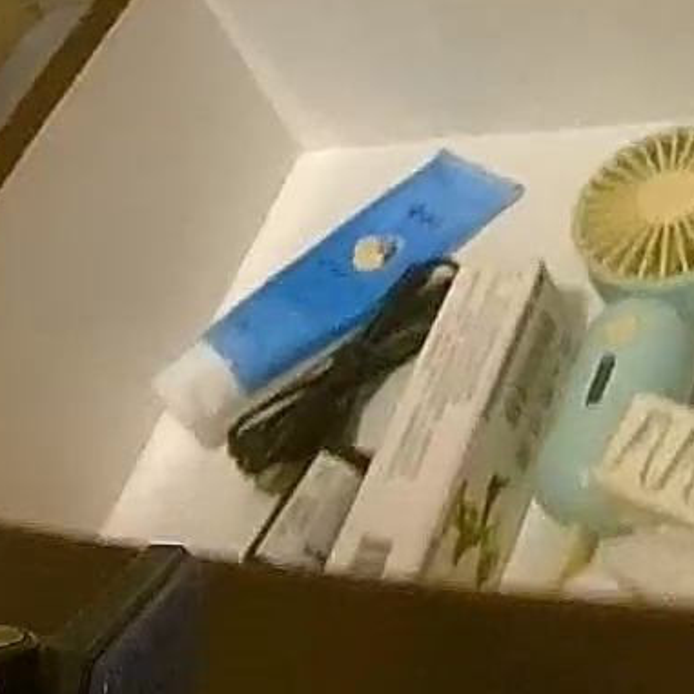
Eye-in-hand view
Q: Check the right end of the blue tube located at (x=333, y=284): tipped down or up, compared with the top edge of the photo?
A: Up.
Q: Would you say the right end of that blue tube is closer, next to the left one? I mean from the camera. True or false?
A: False.
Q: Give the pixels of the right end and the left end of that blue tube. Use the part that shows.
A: (x=496, y=155) and (x=170, y=414)
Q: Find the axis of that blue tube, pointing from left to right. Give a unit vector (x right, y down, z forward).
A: (0.72, -0.60, 0.35)
